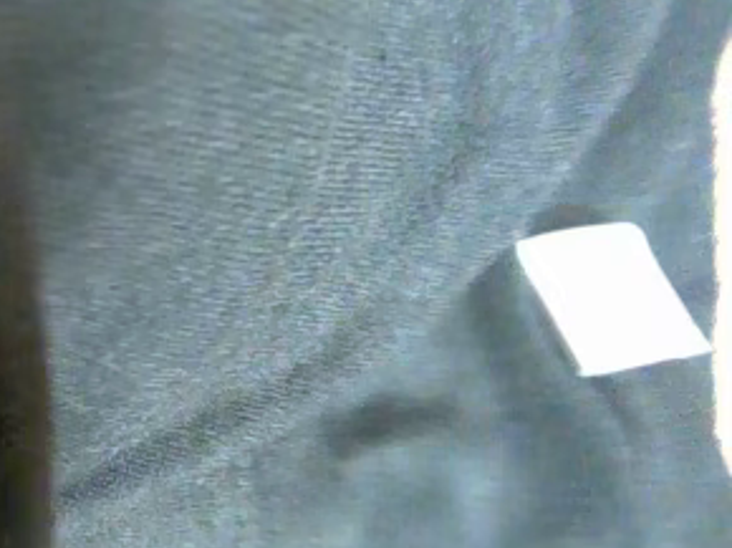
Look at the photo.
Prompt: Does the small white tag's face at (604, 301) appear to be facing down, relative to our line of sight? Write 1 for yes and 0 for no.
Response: 1

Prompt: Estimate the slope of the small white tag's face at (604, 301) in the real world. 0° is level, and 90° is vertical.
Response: 1 deg

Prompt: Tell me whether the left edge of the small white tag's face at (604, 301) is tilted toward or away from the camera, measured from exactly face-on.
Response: Toward the camera

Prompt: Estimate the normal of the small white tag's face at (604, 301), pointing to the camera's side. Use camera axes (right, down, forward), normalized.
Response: x=0.68, y=0.10, z=-0.73

